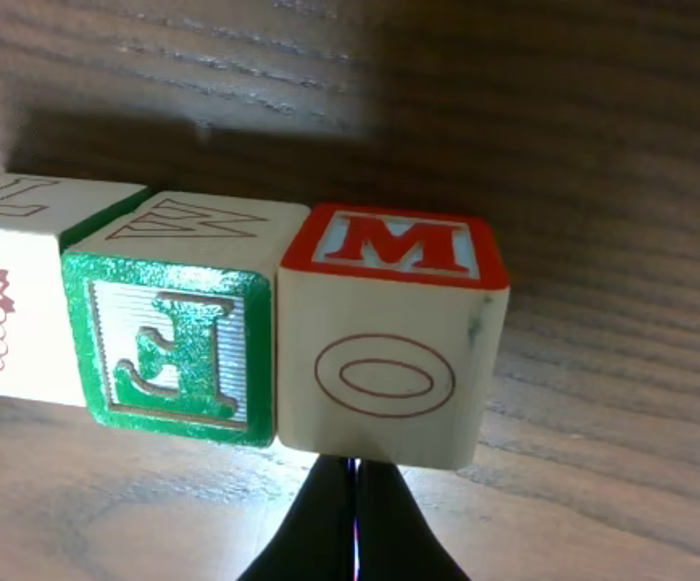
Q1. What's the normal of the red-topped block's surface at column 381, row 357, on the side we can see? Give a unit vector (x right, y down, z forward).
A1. (-0.07, 0.39, -0.92)

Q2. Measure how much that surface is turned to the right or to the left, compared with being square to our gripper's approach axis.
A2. 4 degrees left

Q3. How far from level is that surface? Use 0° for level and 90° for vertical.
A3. 4 degrees

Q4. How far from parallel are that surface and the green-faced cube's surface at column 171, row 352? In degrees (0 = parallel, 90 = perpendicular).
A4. 1 degree

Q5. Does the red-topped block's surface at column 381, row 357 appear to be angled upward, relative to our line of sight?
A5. No

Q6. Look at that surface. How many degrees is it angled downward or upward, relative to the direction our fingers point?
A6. 2 degrees up

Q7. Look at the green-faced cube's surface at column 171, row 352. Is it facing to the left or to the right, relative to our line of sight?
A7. Left

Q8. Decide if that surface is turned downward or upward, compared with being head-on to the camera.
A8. Down

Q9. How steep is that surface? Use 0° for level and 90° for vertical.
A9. 3 degrees

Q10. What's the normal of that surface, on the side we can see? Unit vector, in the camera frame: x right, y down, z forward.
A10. (-0.09, 0.39, -0.92)

